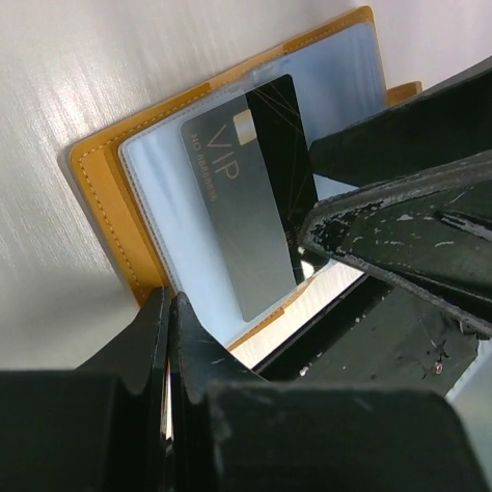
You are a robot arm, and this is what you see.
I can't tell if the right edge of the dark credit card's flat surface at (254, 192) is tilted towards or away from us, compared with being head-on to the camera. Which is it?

Away

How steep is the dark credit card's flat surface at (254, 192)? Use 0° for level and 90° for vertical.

4 degrees

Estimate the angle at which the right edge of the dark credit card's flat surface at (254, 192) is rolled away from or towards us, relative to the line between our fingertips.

Away by 28 degrees

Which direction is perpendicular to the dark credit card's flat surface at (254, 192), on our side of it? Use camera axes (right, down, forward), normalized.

x=0.61, y=0.19, z=-0.77

